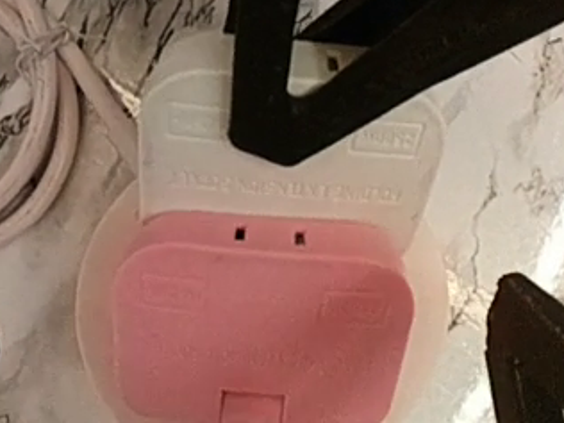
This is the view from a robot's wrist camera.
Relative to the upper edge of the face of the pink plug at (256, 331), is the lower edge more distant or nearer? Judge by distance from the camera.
More distant
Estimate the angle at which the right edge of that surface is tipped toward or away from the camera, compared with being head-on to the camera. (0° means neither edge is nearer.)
Toward by 3°
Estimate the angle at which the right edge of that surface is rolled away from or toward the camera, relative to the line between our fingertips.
Toward by 4°
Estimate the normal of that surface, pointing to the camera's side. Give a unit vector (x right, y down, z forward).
x=0.00, y=0.44, z=-0.90
